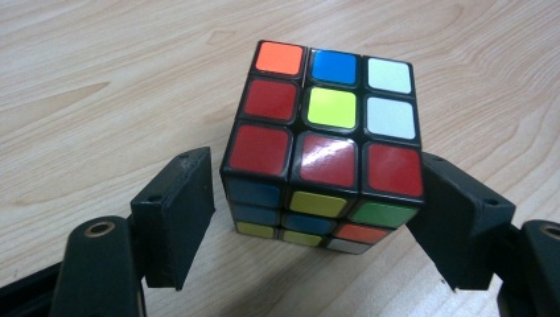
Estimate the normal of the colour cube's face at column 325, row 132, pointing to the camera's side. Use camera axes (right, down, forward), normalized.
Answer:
[0.05, -0.49, -0.87]
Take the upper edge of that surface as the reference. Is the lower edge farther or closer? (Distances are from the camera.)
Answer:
closer
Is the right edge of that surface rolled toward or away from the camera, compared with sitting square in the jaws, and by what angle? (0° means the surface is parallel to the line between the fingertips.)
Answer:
3° away
